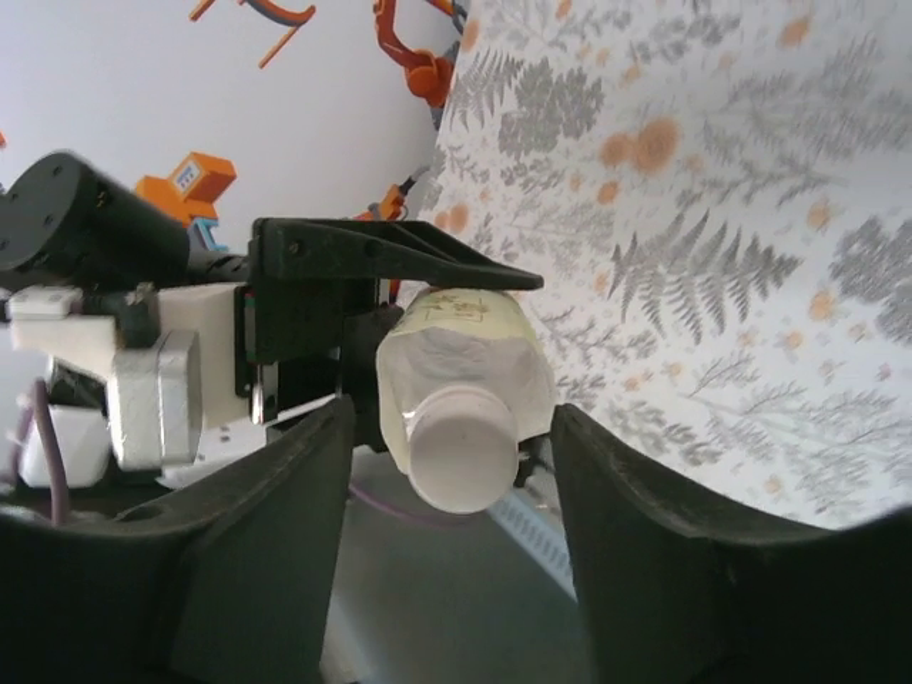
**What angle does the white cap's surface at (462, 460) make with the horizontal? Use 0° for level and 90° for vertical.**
59°.

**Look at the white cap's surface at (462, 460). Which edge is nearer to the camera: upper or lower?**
The upper edge.

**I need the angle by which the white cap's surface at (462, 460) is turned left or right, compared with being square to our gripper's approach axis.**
3° right.

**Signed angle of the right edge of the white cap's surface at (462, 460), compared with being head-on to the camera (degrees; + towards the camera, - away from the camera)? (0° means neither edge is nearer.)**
-3

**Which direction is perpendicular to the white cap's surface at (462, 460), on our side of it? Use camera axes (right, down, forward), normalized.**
x=0.03, y=0.16, z=-0.99

